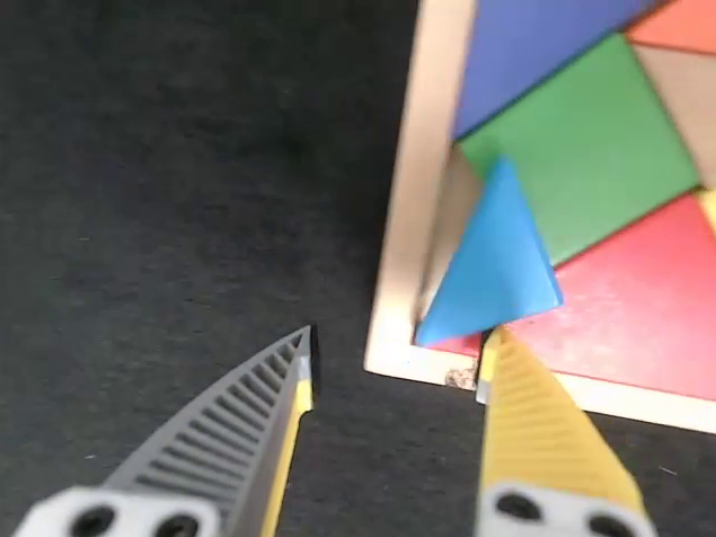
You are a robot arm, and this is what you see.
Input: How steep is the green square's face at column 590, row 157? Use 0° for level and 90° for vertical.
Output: 2°
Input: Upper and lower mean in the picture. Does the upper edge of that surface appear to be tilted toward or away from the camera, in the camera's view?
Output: toward the camera
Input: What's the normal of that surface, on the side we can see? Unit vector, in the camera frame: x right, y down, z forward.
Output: x=-0.10, y=0.41, z=-0.91
